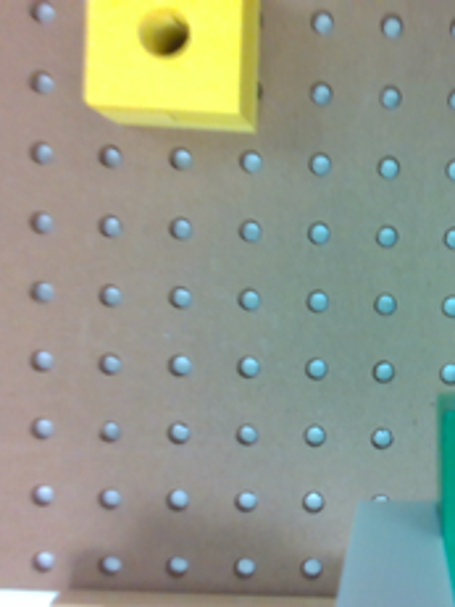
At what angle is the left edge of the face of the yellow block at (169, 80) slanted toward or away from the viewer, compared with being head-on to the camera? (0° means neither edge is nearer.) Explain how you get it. Normal (right, down, forward): (-0.22, 0.03, -0.97)
Result: 16 deg away from the viewer
